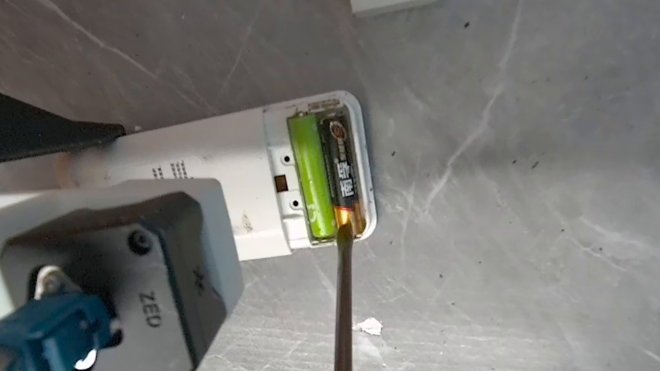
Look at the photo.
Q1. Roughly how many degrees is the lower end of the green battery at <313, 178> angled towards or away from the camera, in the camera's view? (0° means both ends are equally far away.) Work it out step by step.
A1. Ends: lower <325, 240>; upper <300, 114>
Axis, upper to lower (right, down, forward): [0.20, 0.97, 0.14]
Result: away by 7 degrees

